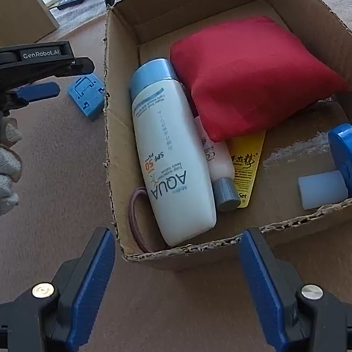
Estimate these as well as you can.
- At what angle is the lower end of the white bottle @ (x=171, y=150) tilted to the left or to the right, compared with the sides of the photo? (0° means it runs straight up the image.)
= 13 degrees right
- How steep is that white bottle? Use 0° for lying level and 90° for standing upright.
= 3 degrees
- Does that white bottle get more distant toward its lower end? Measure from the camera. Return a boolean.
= false
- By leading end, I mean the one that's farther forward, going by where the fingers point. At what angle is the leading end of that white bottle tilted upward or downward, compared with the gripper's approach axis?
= 45 degrees up
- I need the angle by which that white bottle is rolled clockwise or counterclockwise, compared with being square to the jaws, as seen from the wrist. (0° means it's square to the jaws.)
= 16 degrees CCW
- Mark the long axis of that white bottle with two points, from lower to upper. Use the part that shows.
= (x=192, y=241) and (x=150, y=60)
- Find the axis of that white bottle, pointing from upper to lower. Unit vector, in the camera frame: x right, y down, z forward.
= x=0.20, y=0.88, z=-0.44
